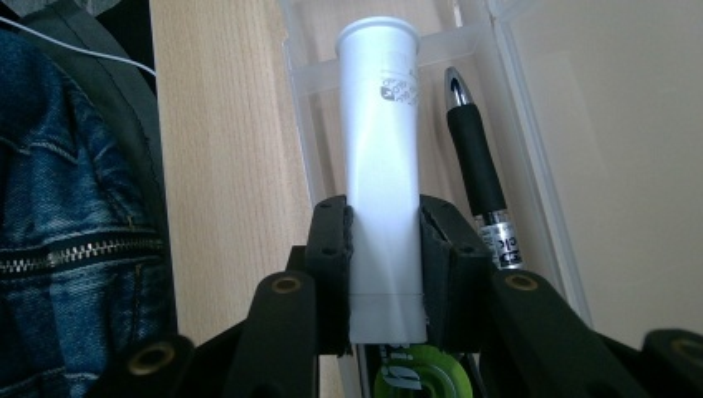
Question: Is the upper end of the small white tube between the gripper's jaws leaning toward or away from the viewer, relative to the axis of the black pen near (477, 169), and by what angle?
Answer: 0°

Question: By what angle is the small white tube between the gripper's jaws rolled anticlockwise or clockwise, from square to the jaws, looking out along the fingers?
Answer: 2° anticlockwise

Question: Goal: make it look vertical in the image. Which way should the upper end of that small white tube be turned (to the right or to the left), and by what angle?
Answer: turn it 2° right

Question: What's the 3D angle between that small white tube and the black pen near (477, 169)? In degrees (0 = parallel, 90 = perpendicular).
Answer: 12°

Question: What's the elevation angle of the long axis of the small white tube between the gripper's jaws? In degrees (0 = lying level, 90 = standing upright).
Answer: 2°

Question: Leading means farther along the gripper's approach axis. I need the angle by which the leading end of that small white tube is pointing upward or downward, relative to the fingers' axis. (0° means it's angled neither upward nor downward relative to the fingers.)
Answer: 65° up

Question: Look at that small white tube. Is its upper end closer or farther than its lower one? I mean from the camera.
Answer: farther

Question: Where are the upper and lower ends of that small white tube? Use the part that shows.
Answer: (378, 17) and (390, 342)

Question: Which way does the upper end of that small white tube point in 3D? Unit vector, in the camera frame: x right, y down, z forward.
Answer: [-0.02, -0.99, 0.13]

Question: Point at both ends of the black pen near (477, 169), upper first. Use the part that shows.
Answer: (448, 68) and (507, 270)

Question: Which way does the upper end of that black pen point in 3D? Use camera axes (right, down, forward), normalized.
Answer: [-0.22, -0.96, 0.15]

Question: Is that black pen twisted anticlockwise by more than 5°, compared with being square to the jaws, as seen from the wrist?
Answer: yes

